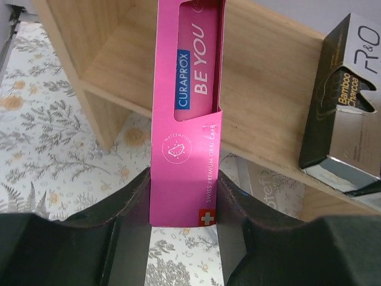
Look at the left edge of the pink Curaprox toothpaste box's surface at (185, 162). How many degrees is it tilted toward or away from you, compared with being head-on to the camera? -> 5 deg toward me
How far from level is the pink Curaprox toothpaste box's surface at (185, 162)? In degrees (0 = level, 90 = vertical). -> 23 deg
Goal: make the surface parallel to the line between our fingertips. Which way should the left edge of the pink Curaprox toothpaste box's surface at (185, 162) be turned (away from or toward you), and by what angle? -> turn it 5 deg away from me
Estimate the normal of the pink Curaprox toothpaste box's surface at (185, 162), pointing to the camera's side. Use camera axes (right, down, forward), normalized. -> x=0.10, y=0.03, z=-0.99
